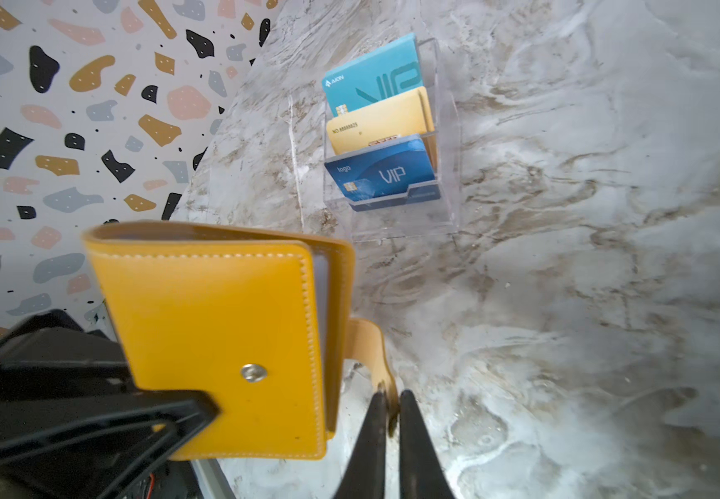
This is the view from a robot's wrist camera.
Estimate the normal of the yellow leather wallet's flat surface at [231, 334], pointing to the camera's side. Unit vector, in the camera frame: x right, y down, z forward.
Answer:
[-0.07, 0.43, -0.90]
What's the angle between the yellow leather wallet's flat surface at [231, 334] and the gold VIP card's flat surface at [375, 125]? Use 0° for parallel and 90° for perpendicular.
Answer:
25 deg.
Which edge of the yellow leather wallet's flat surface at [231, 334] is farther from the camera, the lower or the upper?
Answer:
Lower.
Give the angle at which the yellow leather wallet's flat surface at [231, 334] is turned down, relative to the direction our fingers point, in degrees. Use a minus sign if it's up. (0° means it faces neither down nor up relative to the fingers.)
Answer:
-2
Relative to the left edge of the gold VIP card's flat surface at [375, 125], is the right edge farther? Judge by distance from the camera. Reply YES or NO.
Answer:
NO
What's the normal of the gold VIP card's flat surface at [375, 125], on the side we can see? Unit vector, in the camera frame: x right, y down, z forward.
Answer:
[-0.47, 0.42, -0.77]
